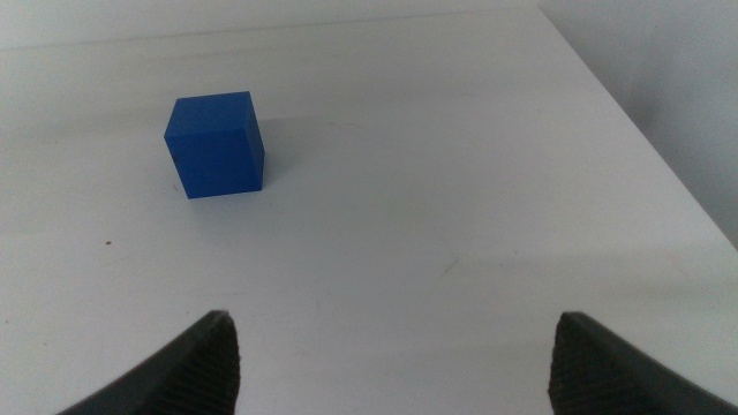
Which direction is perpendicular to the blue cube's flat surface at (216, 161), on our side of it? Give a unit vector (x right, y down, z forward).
[0.14, 0.66, -0.74]
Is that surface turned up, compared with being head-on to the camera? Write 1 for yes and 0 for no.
0
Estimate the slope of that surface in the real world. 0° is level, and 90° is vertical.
89°
